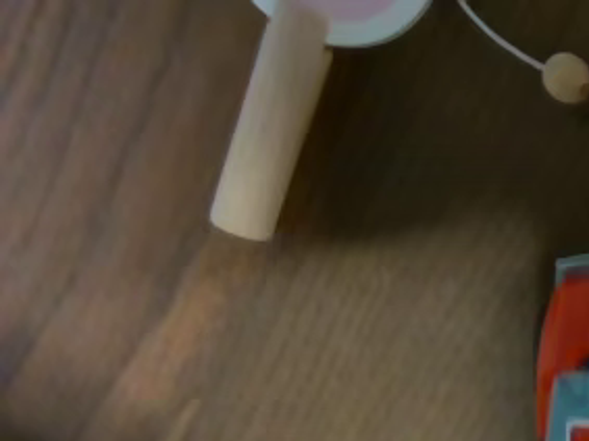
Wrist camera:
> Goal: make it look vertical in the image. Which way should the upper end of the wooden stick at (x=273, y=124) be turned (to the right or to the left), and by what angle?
Turn it left by 18°
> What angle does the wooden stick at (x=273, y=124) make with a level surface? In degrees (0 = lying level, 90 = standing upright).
2°
